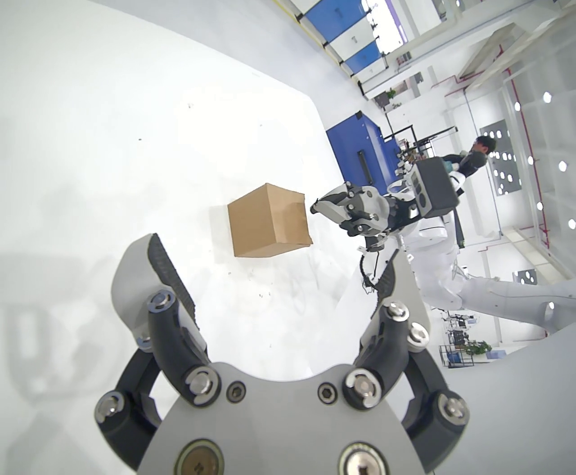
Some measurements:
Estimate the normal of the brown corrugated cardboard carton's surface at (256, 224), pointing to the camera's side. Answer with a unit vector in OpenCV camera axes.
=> x=-0.57, y=-0.05, z=-0.82
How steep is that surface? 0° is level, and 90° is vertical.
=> 89 degrees
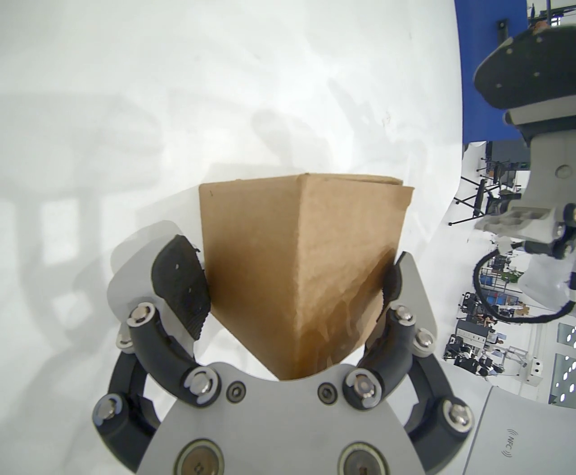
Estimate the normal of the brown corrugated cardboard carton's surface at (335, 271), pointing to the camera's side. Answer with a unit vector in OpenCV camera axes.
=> x=0.65, y=0.21, z=-0.73
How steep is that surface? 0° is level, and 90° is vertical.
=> 5 degrees
